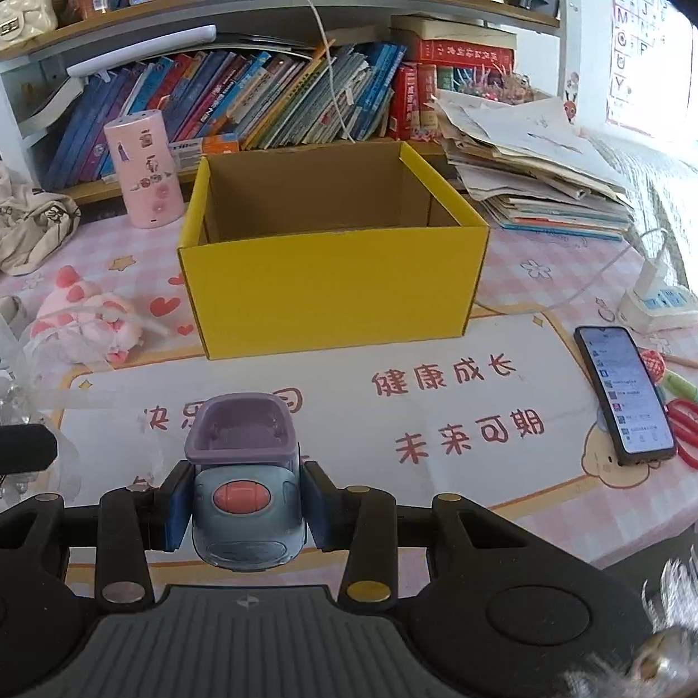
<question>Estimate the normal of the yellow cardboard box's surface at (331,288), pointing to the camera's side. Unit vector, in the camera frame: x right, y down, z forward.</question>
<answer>[0.18, 0.70, -0.69]</answer>
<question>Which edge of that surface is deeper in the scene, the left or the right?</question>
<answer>Right.</answer>
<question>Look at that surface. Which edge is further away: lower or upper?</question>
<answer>Lower.</answer>
